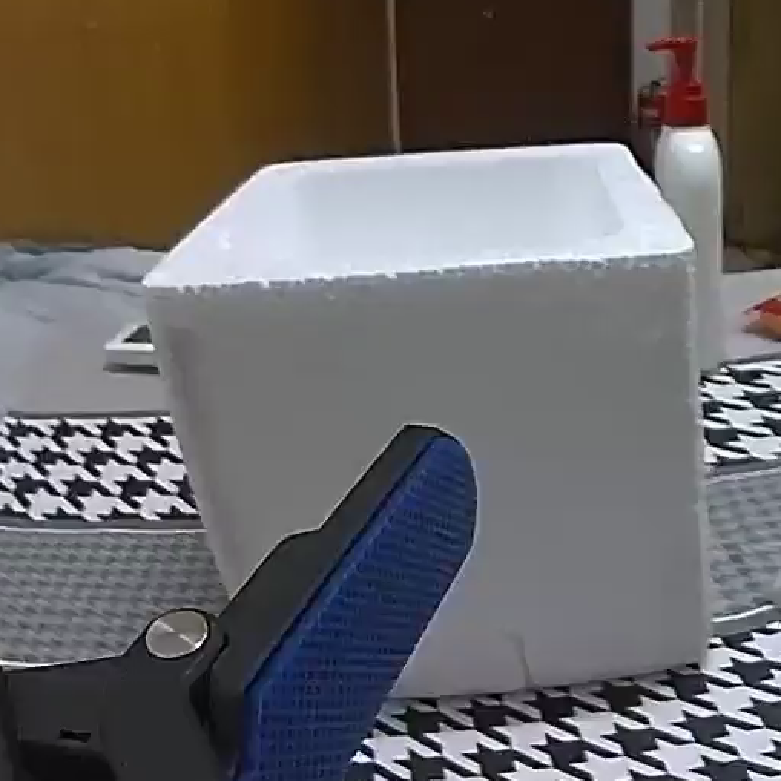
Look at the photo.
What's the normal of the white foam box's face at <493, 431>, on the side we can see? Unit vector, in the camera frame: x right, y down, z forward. (-0.09, 0.43, -0.90)
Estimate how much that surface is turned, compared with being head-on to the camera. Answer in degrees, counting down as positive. 28
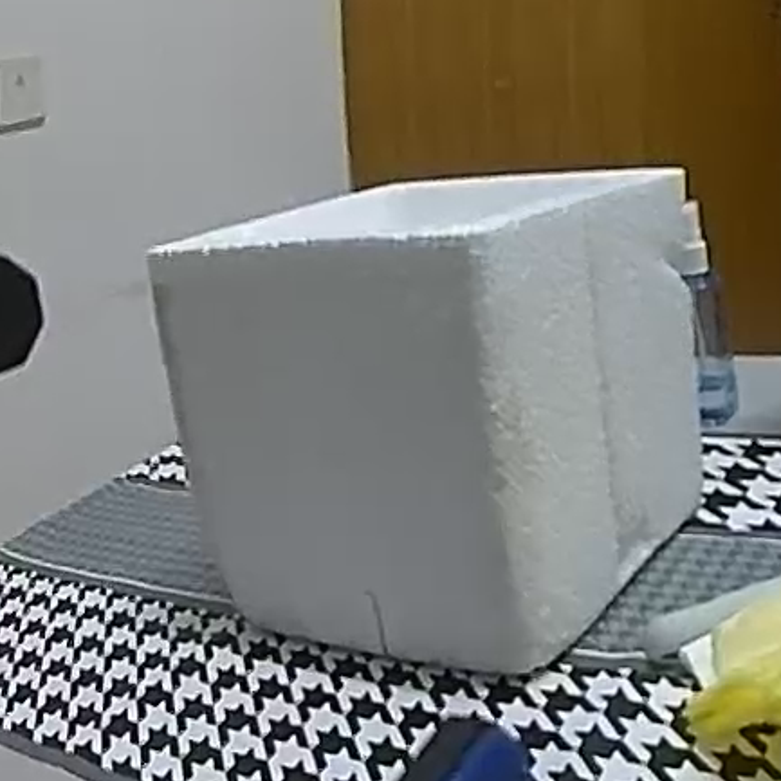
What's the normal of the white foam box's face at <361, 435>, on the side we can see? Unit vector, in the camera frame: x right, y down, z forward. (-0.59, 0.29, -0.75)
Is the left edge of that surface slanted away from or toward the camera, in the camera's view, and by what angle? away by 40°
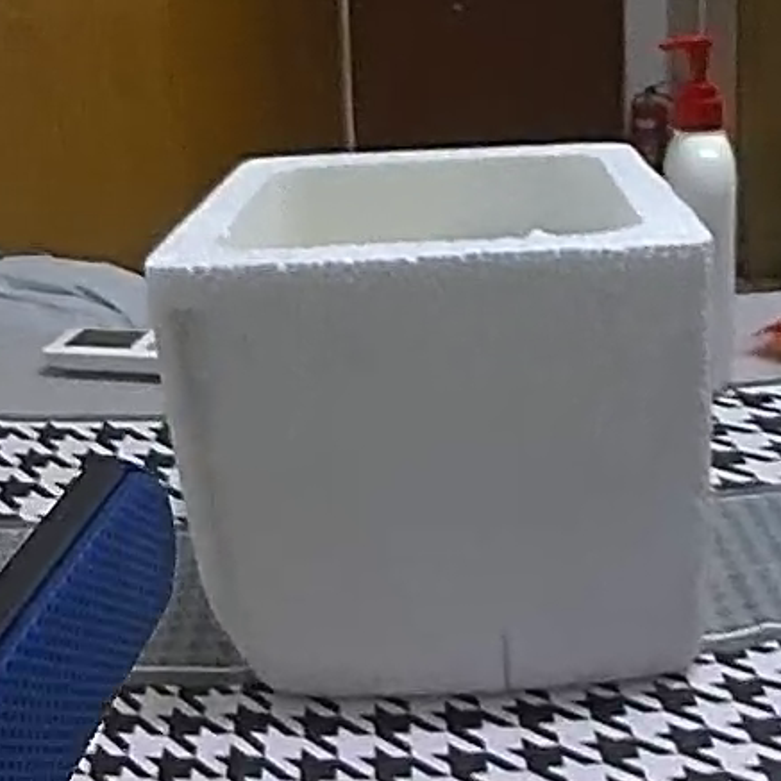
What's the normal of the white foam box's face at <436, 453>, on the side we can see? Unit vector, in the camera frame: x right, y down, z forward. (-0.06, 0.38, -0.92)
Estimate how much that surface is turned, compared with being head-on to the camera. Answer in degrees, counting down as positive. 26
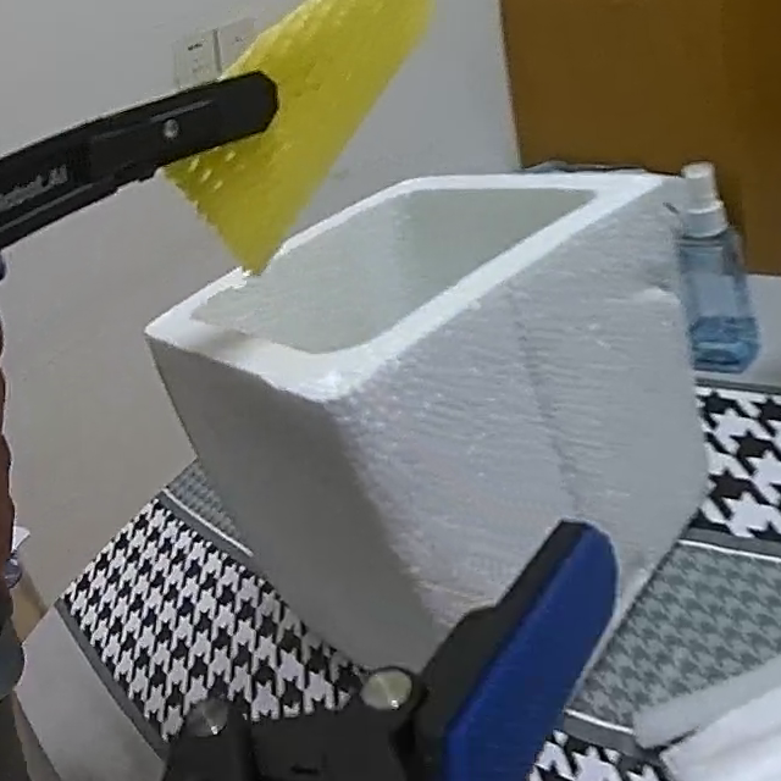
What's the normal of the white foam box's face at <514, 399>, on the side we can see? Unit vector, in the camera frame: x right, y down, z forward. (0.61, 0.14, -0.78)
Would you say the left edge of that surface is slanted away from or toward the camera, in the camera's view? toward
